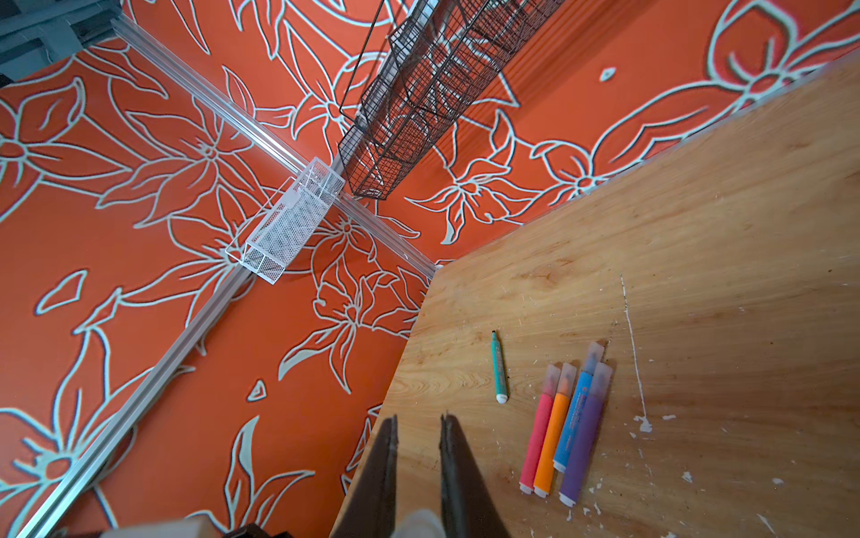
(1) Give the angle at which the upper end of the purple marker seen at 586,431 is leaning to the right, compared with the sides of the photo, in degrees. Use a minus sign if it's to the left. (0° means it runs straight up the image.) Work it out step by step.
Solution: Ends: upper 604,364; lower 566,505
Result: 15
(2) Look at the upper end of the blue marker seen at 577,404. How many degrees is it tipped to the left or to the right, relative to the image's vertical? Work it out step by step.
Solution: Ends: upper 596,343; lower 557,469
Result: 17 degrees right
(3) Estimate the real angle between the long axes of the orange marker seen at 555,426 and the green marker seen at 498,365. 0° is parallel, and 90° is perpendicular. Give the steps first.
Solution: Ends: upper 571,364; lower 538,495
Axis, lower to upper (right, down, forward): [0.44, -0.80, 0.41]
Other ends: upper 494,330; lower 503,403
Other axis, lower to upper: [0.07, -0.58, 0.81]
Result: 34 degrees
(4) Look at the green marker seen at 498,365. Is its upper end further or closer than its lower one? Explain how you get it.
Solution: Ends: upper 494,330; lower 503,403
Axis, lower to upper (right, down, forward): [0.07, -0.58, 0.81]
Result: further
